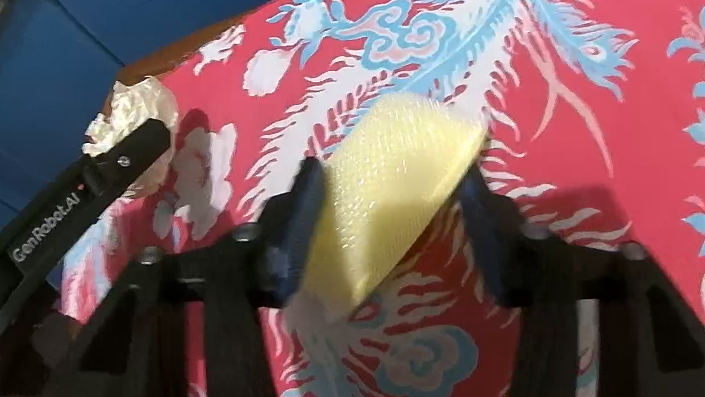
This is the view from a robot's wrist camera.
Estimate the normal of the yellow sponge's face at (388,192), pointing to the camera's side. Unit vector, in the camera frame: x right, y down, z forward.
[-0.29, -0.15, -0.94]
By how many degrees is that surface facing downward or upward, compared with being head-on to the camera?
up by 10°
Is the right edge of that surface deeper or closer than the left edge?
closer
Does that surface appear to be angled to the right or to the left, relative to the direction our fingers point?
left
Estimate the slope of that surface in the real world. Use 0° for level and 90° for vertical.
10°
